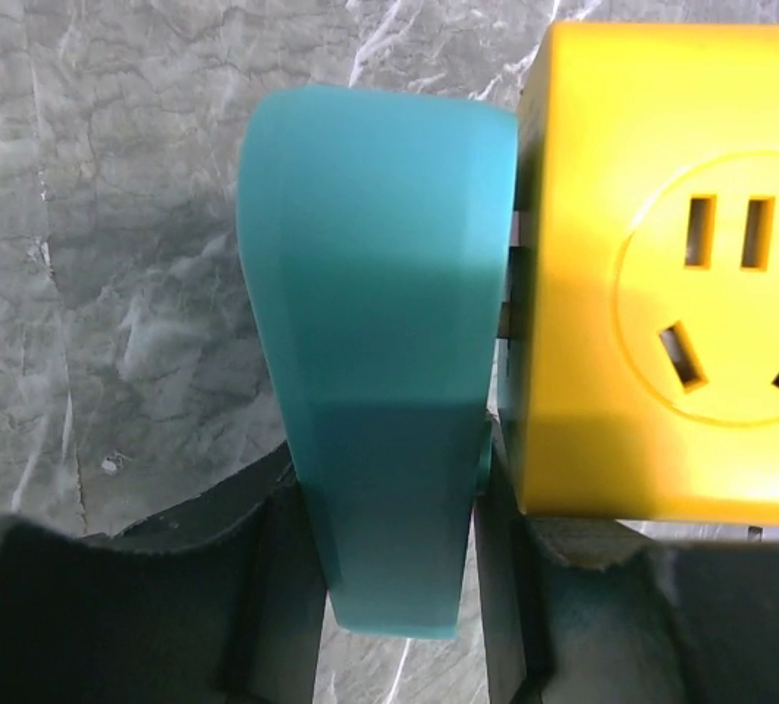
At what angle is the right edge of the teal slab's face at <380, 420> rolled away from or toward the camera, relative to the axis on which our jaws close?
2° away

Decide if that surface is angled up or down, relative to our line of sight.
Down

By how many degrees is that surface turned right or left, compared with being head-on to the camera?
3° left

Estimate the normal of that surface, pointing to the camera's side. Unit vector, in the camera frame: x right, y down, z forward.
[-0.03, 0.65, -0.76]

